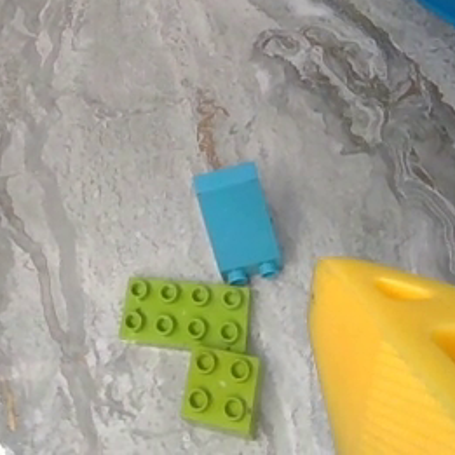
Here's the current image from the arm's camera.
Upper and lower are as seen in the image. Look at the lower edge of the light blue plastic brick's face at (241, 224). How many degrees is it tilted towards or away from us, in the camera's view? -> Away from us by 24 degrees
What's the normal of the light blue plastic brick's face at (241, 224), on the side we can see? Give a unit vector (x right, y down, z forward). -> x=0.00, y=0.40, z=-0.91
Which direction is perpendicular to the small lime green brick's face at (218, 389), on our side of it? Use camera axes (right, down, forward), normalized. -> x=-0.15, y=-0.36, z=-0.92
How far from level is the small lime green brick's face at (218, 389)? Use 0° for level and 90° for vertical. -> 2 degrees
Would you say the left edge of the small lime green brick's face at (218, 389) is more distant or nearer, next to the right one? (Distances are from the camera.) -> More distant
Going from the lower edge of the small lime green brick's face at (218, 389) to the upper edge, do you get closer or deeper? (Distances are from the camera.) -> Deeper
